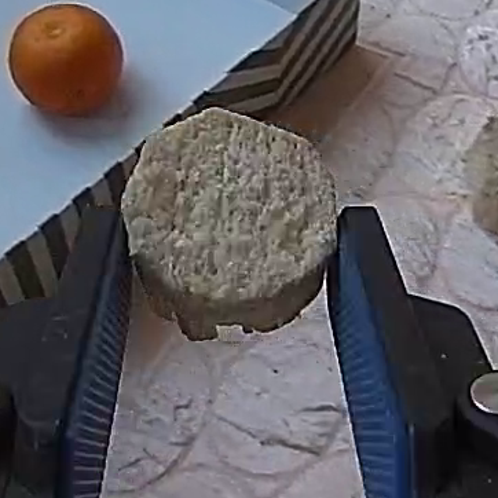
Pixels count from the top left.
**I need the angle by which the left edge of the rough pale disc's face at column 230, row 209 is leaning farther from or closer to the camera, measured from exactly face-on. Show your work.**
Normal (right, down, forward): (-0.01, -0.41, -0.91)
Result: farther from the camera by 2°

